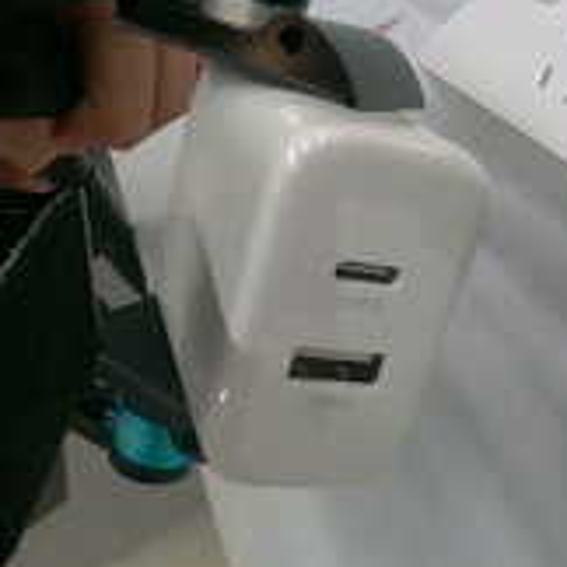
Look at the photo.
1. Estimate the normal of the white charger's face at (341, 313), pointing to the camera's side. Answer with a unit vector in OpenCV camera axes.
(0.18, 0.40, -0.90)
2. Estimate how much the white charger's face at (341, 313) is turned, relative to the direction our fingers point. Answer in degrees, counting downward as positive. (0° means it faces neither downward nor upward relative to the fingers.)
6
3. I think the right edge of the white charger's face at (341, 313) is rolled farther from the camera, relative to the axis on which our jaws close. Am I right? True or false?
True
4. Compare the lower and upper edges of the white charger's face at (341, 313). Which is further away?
Lower
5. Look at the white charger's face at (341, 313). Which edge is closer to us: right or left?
Left
